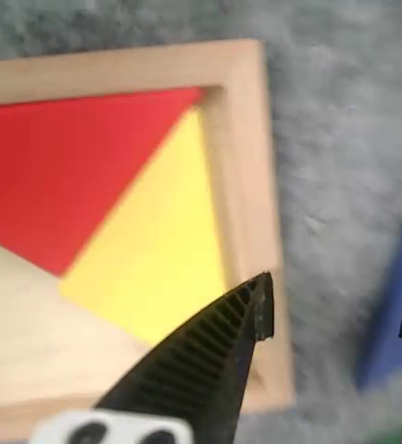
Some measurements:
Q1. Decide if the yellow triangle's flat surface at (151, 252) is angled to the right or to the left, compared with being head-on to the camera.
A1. Left.

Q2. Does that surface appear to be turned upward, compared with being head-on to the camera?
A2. No.

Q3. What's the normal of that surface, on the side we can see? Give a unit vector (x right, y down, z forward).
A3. [-0.11, 0.39, -0.91]

